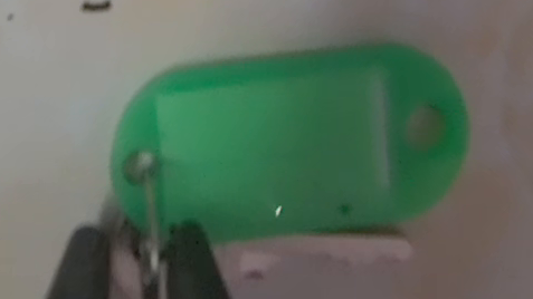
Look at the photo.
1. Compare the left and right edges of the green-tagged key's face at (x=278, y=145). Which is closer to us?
left
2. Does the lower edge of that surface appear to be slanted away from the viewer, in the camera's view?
yep
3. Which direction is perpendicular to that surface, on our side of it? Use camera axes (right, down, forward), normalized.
[0.22, 0.42, -0.88]
